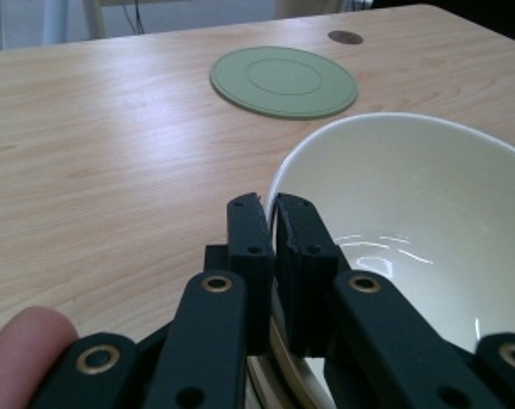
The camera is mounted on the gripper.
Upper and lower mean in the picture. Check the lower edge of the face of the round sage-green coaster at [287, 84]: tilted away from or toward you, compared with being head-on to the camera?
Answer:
toward me
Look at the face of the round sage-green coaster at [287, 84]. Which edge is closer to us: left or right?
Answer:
the left edge
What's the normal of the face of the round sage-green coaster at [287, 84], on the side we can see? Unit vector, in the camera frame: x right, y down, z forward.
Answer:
(0.11, -0.70, -0.71)
